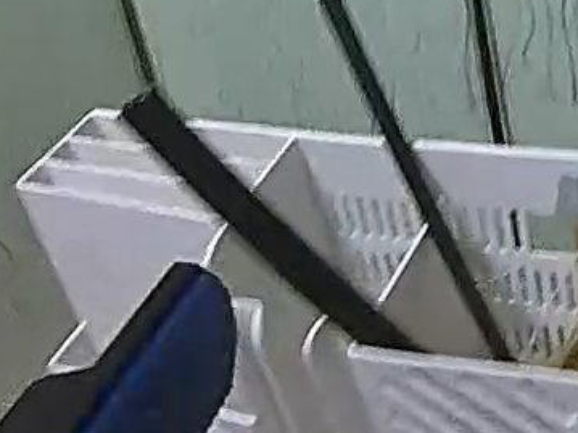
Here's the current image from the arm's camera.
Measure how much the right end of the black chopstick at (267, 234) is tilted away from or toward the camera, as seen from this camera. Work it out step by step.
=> Ends: right (411, 362); left (130, 99)
Axis, left to right (right, down, forward): (0.69, 0.65, 0.33)
Result: 20° away
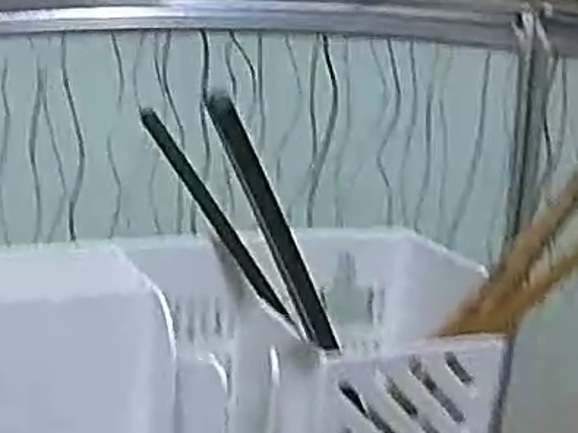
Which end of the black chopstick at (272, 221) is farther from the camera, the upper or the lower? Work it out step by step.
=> Ends: upper (214, 90); lower (327, 354)
Axis, lower to upper (right, down, forward): (-0.33, -0.81, -0.48)
Result: lower
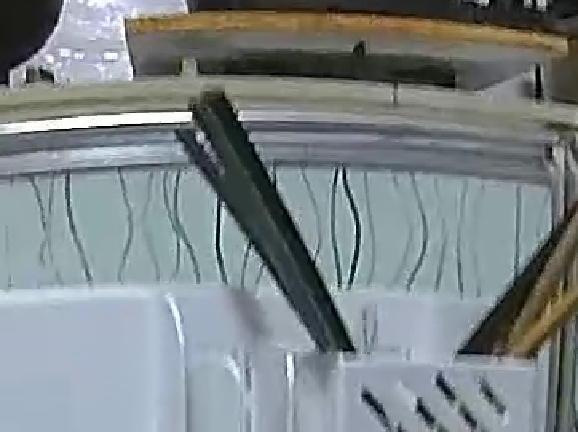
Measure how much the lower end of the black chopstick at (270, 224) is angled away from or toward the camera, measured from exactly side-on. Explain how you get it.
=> Ends: lower (338, 357); upper (198, 96)
Axis, upper to lower (right, down, forward): (0.41, 0.86, 0.30)
Result: 18° away
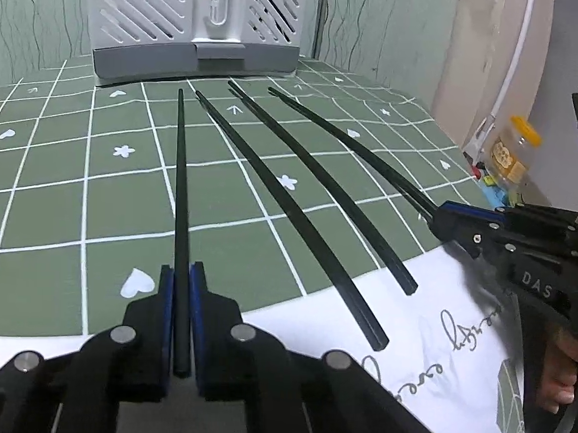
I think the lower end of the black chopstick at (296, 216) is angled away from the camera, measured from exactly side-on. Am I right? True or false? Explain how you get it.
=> Ends: lower (383, 348); upper (195, 91)
Axis, upper to lower (right, down, forward): (0.51, 0.70, -0.50)
Result: false
